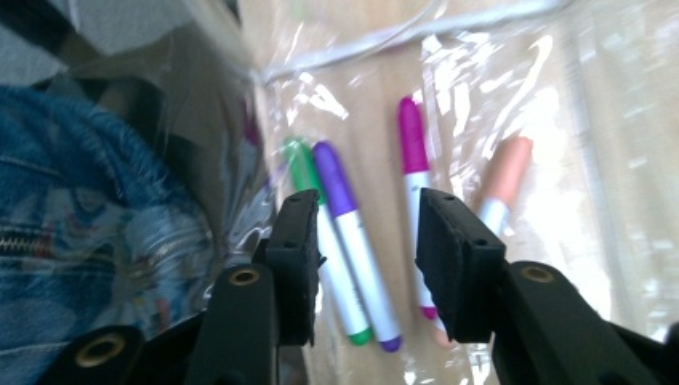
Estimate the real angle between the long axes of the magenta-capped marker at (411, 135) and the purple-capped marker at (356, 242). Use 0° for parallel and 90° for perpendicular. 13°
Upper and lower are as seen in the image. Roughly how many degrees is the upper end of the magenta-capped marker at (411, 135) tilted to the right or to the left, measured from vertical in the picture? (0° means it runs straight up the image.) To the left by 8°
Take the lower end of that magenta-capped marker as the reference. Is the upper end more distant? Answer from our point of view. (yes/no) Yes
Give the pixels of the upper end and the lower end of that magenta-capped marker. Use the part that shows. (406, 98) and (416, 172)
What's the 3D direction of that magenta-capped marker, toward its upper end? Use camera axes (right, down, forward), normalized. x=-0.11, y=-0.99, z=0.09
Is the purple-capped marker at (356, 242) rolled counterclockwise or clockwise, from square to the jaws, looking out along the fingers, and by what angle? Counterclockwise by 21°
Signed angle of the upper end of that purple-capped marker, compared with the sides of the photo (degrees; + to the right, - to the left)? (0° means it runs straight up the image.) -19
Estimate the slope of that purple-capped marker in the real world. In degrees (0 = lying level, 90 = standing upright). 0°
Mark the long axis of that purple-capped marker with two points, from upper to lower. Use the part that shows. (320, 142) and (394, 351)
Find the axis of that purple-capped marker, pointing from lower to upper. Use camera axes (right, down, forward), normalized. x=-0.33, y=-0.94, z=0.02
